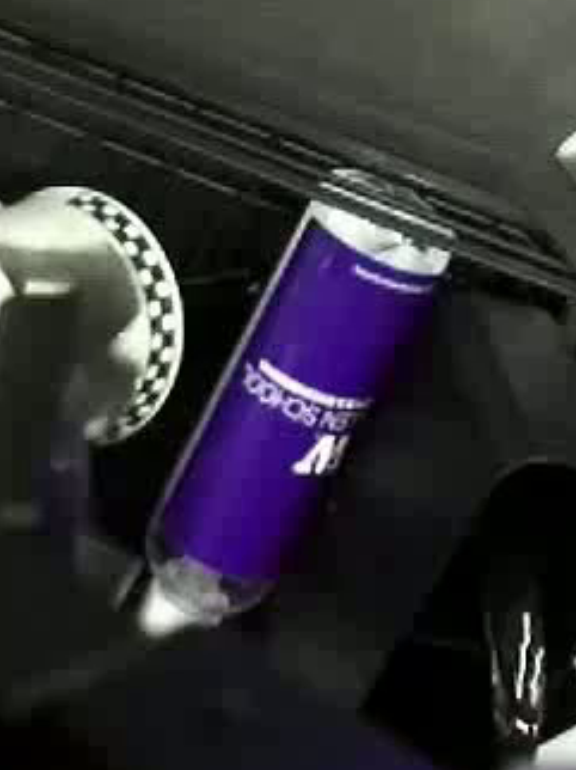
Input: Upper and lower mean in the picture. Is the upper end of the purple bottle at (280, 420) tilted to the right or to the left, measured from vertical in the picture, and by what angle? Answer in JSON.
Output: {"direction": "right", "degrees": 28}
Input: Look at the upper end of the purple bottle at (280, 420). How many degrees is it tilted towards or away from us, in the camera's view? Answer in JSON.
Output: {"direction": "towards", "degrees": 24}
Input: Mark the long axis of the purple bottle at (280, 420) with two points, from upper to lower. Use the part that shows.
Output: (387, 220) and (169, 627)
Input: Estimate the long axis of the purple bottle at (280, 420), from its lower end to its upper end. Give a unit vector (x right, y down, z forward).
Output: (0.44, -0.82, -0.37)
